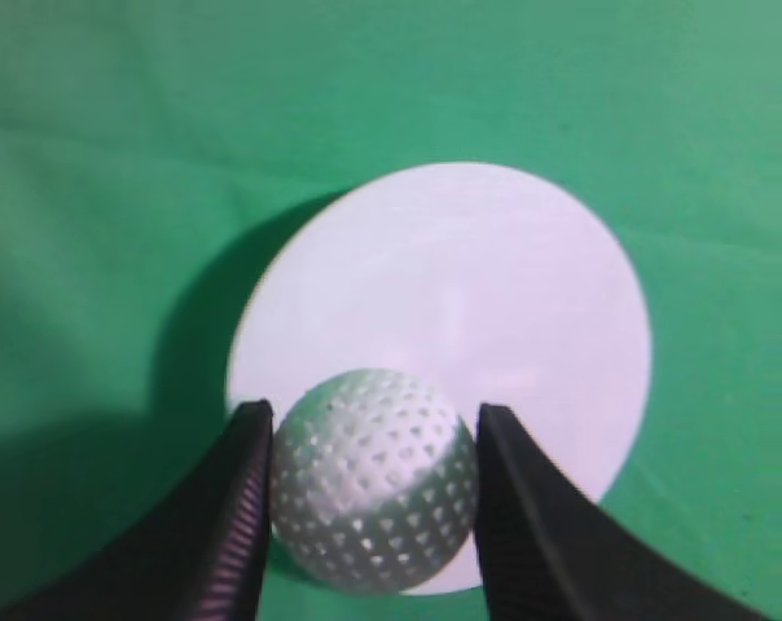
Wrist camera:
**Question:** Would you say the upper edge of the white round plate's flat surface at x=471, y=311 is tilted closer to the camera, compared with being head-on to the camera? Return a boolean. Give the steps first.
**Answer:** Normal (right, down, forward): [0.19, 0.17, -0.97]
Result: true

